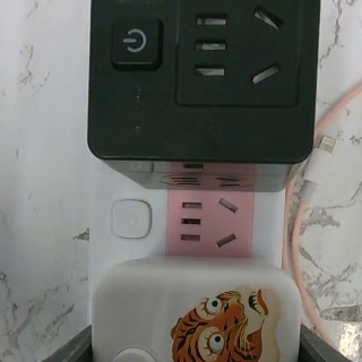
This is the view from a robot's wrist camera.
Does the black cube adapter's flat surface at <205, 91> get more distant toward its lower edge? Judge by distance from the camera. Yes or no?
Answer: No
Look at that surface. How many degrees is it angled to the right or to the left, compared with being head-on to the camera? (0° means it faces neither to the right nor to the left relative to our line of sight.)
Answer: Left by 3°
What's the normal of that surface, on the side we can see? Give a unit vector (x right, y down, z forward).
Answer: [-0.11, -0.12, -0.99]
